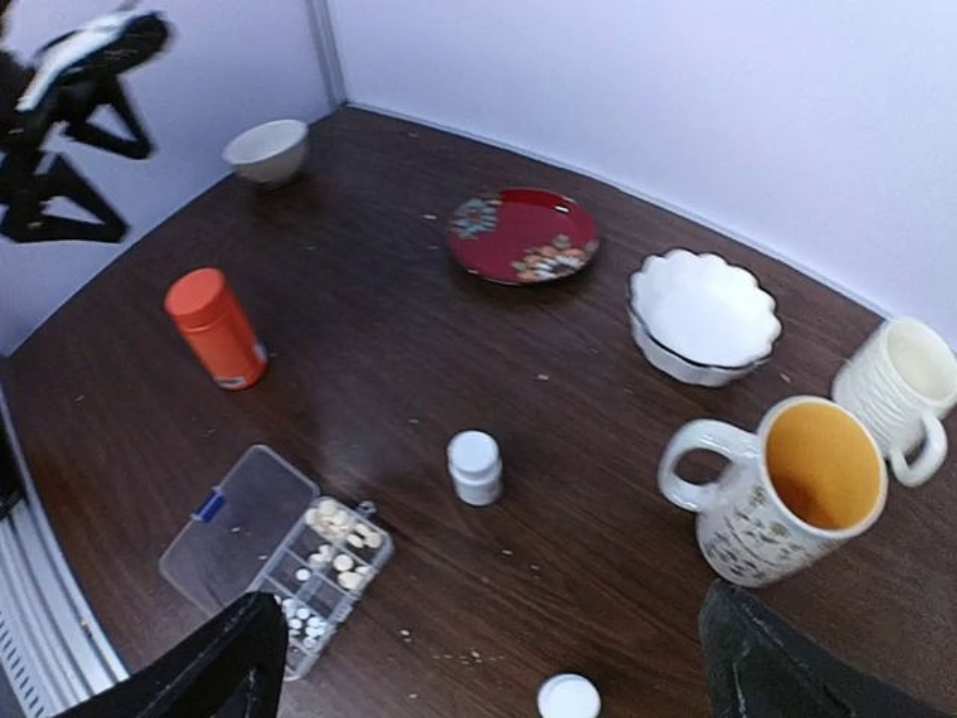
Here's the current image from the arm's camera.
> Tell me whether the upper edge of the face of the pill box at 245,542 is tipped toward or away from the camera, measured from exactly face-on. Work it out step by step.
Normal (right, down, forward): [-0.09, -0.61, -0.78]
Result: away from the camera
